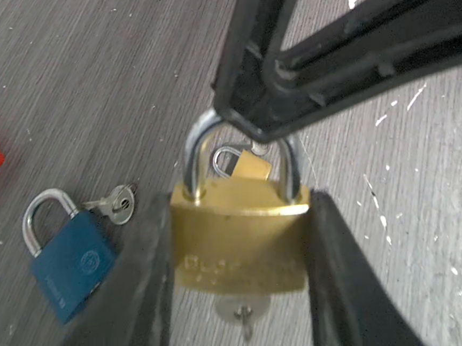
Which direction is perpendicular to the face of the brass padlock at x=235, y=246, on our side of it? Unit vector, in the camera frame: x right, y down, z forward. (-0.11, 0.64, -0.76)
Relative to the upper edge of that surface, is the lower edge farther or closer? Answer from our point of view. farther
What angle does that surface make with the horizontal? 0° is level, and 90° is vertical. 44°
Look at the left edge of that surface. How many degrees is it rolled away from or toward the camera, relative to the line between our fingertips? away by 6°
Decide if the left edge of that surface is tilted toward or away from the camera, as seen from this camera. away
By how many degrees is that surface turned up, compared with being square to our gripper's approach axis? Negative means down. 10
